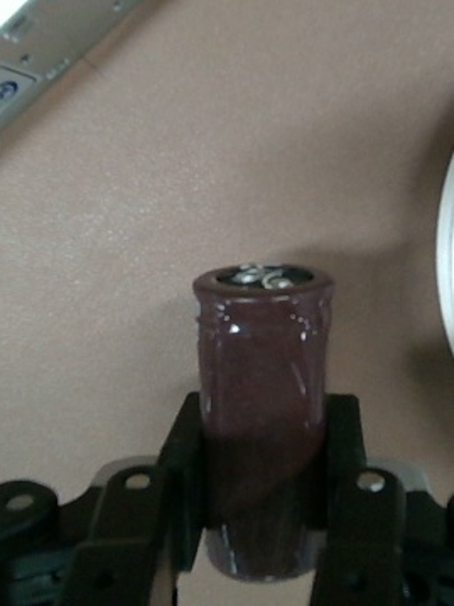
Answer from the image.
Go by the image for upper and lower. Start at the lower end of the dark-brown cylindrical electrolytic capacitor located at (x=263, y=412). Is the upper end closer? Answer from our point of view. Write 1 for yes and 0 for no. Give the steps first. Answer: Ends: upper (x=261, y=264); lower (x=265, y=580)
Axis, lower to upper (right, down, forward): x=-0.03, y=-0.97, z=-0.23
Result: 1
